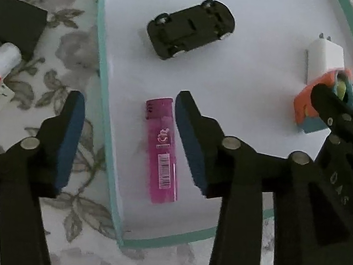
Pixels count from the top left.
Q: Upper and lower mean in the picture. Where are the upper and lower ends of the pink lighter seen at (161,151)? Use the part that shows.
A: (158,98) and (162,203)
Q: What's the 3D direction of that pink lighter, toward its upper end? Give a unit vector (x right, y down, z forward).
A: [-0.07, -1.00, 0.03]
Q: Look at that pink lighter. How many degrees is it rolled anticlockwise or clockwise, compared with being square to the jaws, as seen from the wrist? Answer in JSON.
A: {"direction": "anticlockwise", "degrees": 2}
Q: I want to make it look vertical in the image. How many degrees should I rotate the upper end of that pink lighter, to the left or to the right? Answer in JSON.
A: {"turn": "right", "degrees": 2}
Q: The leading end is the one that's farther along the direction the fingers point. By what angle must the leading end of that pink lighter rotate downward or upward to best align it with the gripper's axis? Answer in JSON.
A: {"turn": "down", "degrees": 50}
